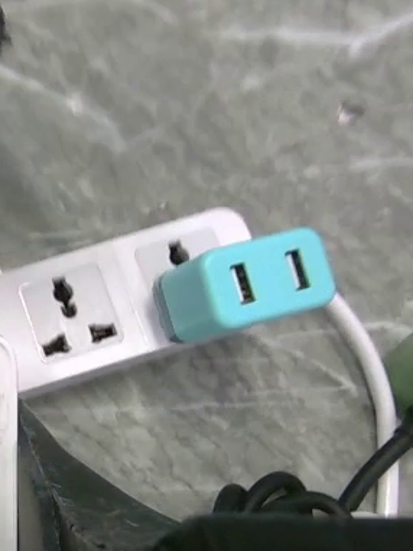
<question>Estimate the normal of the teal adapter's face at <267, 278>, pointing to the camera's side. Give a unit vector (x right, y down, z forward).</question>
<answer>[0.38, -0.22, -0.90]</answer>
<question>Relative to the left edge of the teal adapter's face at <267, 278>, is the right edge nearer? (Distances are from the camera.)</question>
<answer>No</answer>
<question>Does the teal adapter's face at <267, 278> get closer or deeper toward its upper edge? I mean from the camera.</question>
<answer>Deeper</answer>
